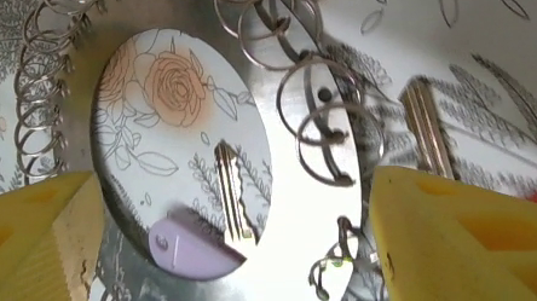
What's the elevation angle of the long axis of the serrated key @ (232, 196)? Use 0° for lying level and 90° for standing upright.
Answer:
0 degrees
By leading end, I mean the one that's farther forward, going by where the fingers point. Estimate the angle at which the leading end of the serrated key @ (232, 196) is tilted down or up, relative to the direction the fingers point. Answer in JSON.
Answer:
{"direction": "up", "degrees": 62}
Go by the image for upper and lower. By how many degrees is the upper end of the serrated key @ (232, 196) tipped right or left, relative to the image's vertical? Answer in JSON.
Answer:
{"direction": "left", "degrees": 9}
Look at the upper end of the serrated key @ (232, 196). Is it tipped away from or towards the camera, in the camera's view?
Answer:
Towards
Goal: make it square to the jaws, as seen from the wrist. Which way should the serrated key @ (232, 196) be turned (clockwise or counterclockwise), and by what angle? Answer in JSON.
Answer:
{"turn": "clockwise", "degrees": 9}
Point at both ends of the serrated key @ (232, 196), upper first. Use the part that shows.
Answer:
(223, 140) and (242, 257)
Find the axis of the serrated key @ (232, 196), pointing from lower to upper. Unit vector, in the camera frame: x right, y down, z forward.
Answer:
(-0.16, -0.96, -0.24)
